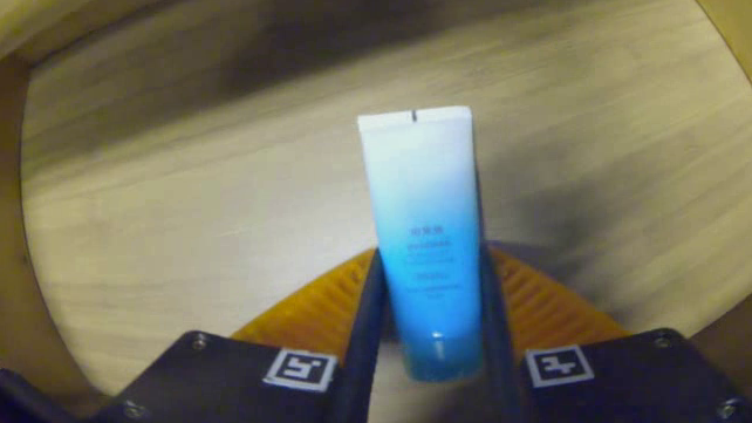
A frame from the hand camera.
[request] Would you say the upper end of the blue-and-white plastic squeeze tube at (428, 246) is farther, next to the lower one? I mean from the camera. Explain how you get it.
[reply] Ends: upper (414, 109); lower (444, 380)
Axis, lower to upper (right, down, forward): x=-0.10, y=-0.96, z=-0.26
Result: no
